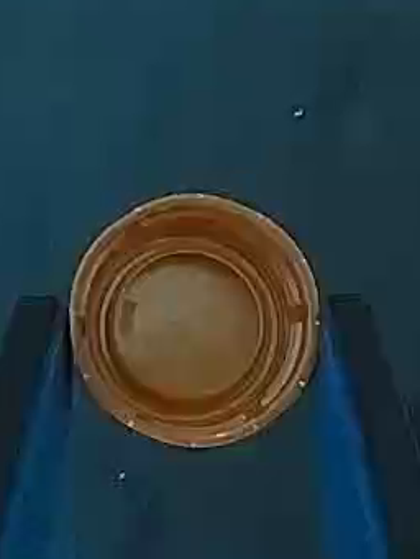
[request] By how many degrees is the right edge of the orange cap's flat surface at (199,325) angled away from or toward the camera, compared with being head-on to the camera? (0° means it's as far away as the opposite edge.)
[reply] away from the camera by 3 deg
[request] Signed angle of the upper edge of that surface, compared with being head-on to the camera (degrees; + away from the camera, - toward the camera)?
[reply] 5
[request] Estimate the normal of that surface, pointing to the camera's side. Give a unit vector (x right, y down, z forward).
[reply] (0.07, -0.14, -0.99)
